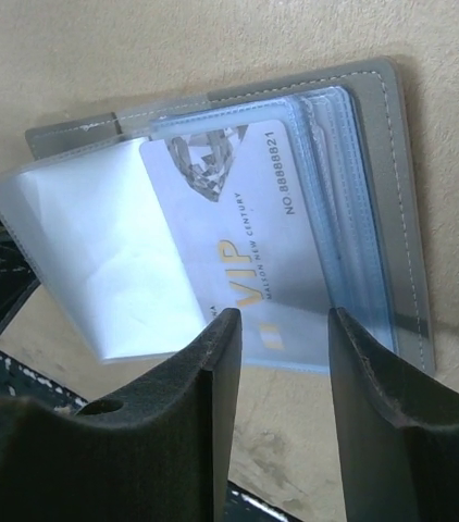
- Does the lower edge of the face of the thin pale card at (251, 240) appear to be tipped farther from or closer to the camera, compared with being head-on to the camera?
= Farther
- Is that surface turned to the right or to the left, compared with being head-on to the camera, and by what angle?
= Left by 33 degrees
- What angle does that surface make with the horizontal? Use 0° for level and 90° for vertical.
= 3 degrees
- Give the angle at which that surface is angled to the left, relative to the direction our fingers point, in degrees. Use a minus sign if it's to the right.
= 27
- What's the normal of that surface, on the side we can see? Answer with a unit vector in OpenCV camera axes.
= (-0.52, 0.46, -0.71)
